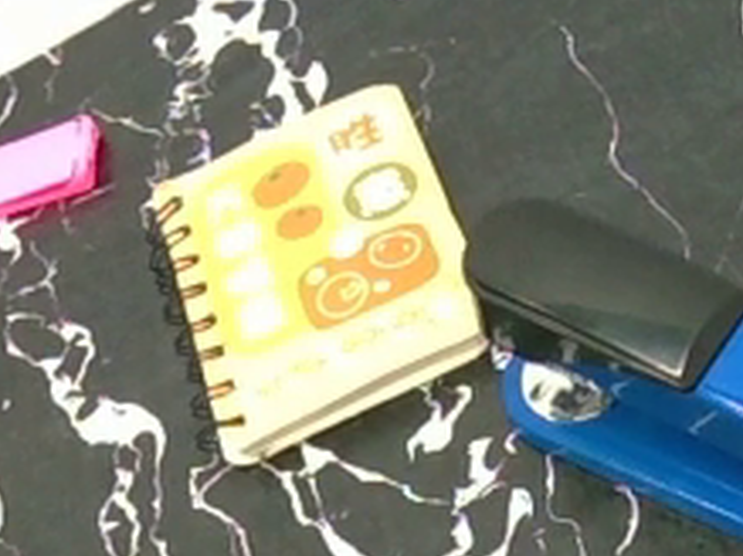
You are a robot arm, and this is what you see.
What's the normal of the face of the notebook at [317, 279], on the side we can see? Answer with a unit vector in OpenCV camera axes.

(-0.36, -0.62, -0.70)

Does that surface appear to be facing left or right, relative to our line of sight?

Left.

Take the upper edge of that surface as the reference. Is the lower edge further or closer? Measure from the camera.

Closer.

